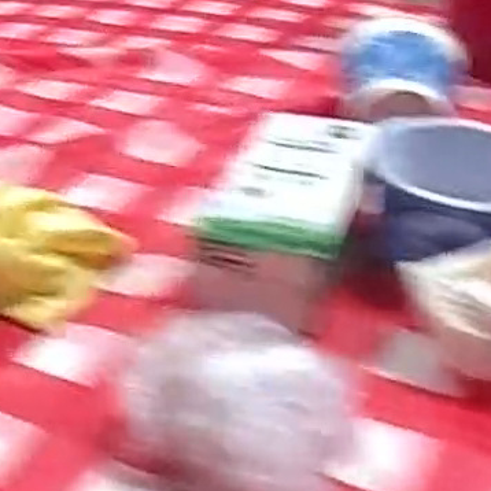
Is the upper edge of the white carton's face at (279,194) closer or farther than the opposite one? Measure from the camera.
Farther
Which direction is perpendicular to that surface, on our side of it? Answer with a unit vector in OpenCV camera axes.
x=0.02, y=-0.86, z=-0.52
